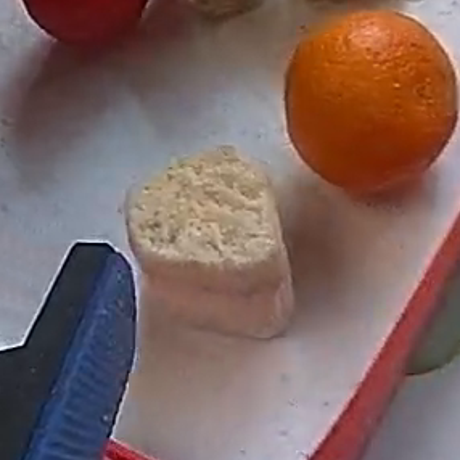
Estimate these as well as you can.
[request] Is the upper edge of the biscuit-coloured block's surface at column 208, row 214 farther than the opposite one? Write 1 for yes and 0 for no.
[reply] 1
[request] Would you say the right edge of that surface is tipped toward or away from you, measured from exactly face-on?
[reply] toward
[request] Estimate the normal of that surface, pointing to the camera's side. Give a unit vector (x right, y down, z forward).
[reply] x=-0.15, y=-0.50, z=-0.85
